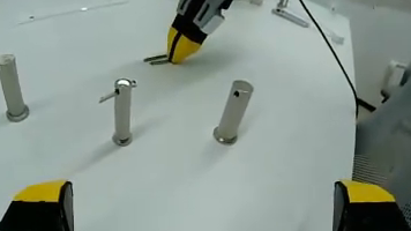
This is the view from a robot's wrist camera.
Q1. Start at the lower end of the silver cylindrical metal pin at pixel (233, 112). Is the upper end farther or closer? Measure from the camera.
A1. closer

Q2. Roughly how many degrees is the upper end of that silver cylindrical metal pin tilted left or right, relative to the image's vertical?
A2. 20° right

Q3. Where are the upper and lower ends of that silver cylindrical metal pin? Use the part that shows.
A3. (244, 80) and (222, 143)

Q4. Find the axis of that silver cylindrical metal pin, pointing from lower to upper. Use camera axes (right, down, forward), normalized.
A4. (0.21, -0.75, -0.63)

